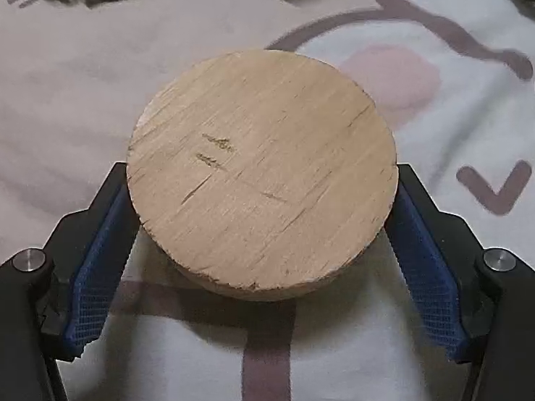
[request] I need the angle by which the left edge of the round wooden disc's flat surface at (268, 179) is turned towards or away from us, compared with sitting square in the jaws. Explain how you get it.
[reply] Normal (right, down, forward): (0.00, -0.38, -0.93)
Line between the fingertips: (1.00, 0.00, 0.01)
Result: 0 degrees
